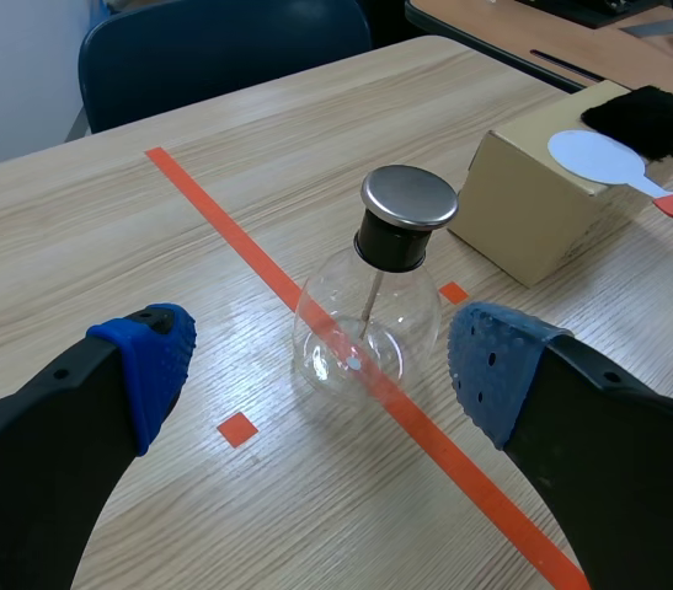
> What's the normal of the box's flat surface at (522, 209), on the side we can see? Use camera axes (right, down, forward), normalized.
(-0.74, 0.39, -0.54)
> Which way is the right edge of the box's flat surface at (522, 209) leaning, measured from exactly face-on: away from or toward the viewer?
Toward the viewer
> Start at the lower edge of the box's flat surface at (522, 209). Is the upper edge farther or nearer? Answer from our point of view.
Nearer
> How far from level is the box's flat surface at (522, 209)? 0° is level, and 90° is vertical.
87°
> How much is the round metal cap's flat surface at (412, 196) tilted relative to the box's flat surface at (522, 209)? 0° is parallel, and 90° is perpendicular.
88°
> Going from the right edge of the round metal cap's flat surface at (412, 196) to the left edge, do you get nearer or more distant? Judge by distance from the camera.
Nearer
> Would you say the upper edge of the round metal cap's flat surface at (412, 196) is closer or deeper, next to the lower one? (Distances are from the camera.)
Deeper
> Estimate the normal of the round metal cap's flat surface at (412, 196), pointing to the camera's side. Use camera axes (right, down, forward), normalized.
(0.17, -0.63, -0.76)
